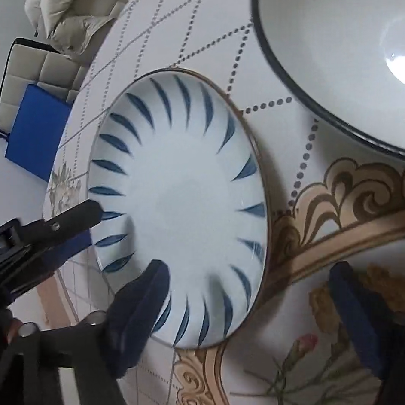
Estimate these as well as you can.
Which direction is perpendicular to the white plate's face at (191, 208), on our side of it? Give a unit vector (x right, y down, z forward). x=-0.67, y=0.08, z=-0.74
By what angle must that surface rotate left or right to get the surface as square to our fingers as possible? turn it 33° right
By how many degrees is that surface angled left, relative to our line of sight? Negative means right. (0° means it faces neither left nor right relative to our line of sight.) 45
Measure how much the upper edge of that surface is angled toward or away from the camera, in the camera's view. 8° toward
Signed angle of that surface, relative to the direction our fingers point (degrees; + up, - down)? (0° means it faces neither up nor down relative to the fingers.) 11
